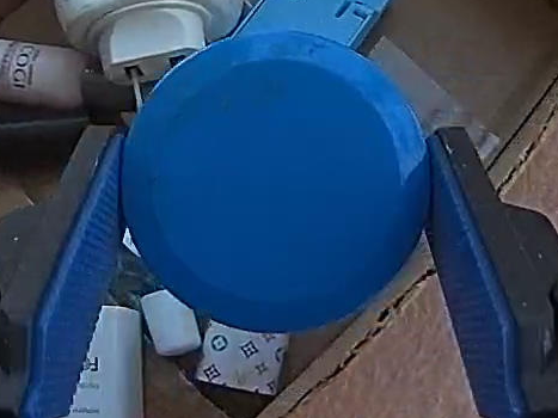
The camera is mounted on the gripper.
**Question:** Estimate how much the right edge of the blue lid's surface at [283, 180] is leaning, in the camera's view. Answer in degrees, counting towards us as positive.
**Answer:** 1

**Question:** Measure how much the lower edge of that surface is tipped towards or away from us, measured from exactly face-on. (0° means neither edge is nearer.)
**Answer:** away by 4°

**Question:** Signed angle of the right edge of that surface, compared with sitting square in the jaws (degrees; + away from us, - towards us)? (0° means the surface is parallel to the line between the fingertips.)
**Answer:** -2

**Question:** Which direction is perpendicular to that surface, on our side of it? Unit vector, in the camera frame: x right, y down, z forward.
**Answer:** x=-0.03, y=0.11, z=-0.99

